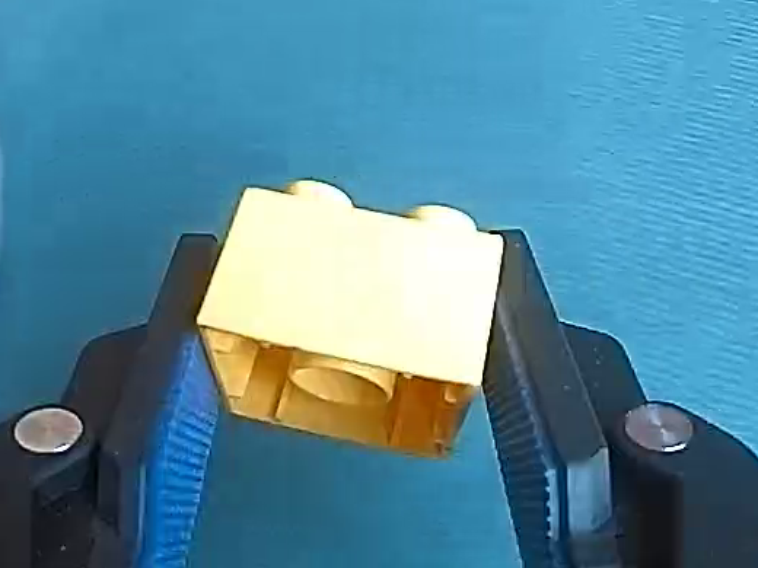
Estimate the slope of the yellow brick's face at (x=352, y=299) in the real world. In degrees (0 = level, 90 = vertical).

16 degrees.

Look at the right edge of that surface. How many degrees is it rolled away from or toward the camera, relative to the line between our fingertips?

Away by 1 degree.

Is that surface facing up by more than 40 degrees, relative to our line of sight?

Nope.

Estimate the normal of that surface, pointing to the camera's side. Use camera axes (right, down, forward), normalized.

[0.06, -0.37, -0.93]

